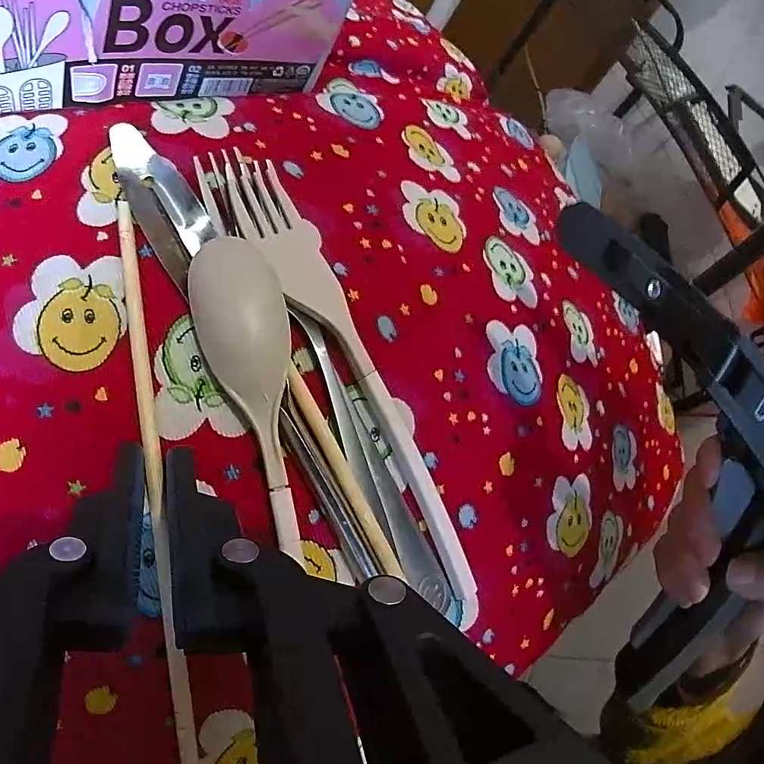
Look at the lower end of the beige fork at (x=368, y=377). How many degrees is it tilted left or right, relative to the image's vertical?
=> 28 degrees right
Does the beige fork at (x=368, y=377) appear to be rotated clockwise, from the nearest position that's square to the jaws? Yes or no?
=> no
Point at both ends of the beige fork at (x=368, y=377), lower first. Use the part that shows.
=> (x=476, y=619) and (x=223, y=150)
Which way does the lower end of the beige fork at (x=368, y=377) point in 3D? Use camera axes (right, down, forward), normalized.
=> x=0.49, y=0.87, z=0.02
